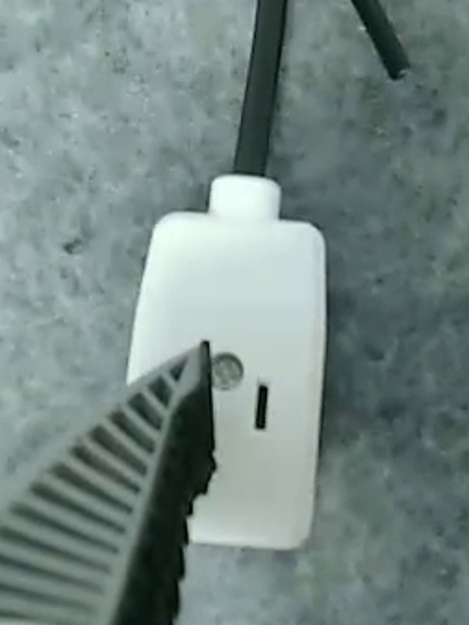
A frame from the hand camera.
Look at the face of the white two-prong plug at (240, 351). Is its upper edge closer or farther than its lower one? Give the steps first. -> Normal (right, down, forward): x=-0.09, y=0.09, z=-0.99
Result: Closer.
